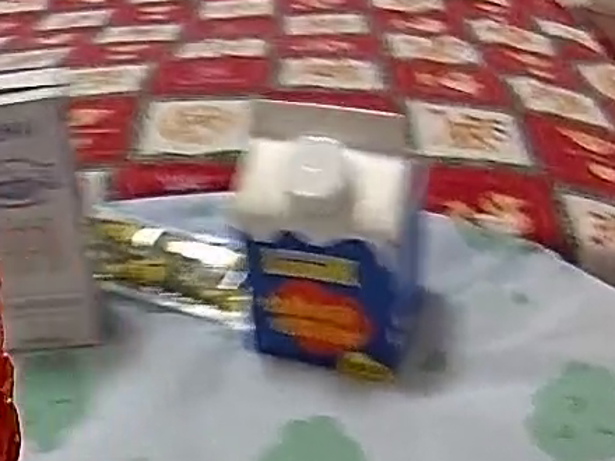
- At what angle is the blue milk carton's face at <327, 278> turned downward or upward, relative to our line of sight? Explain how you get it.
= Normal (right, down, forward): (-0.27, 0.50, -0.82)
Result: Down by 34 degrees
